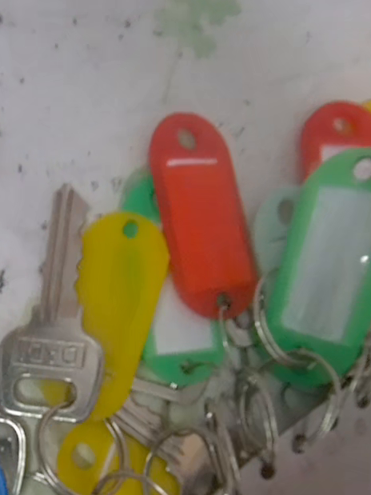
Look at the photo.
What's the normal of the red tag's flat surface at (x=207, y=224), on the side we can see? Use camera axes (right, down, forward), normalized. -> [0.34, -0.33, -0.88]
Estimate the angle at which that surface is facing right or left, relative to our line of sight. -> 23 degrees right.
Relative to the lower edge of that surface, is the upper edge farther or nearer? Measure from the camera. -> Farther.
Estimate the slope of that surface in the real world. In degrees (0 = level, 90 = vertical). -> 4 degrees.
